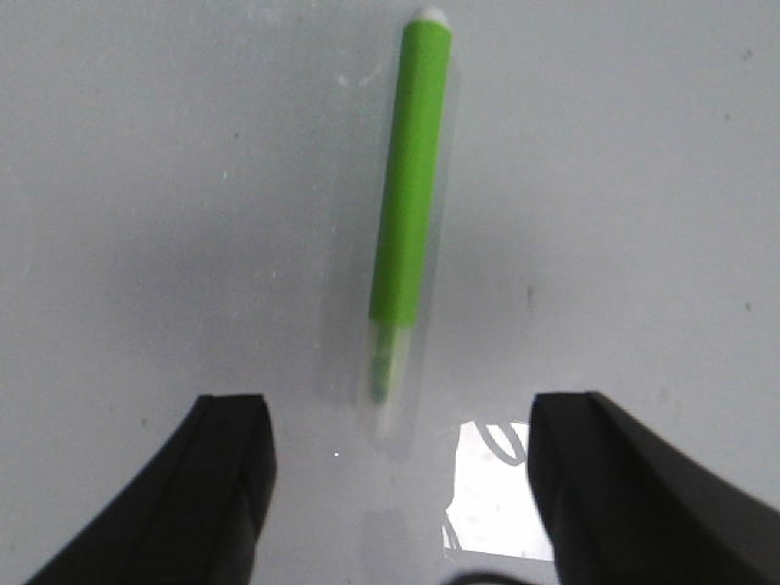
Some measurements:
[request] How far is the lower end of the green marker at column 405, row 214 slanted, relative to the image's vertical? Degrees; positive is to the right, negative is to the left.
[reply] -7
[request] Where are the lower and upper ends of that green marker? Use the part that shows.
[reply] column 382, row 405 and column 430, row 8
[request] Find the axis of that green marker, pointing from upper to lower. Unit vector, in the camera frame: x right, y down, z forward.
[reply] (-0.12, 0.99, 0.10)
